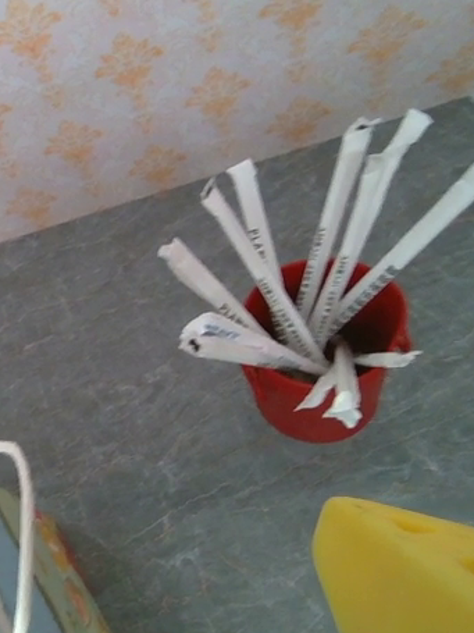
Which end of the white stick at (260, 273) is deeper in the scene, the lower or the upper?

Lower.

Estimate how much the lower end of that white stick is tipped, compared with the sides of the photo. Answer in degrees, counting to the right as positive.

32

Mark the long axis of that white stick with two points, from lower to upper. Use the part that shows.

(317, 365) and (205, 184)

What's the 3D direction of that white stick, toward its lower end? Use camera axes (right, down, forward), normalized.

(0.44, 0.68, 0.59)

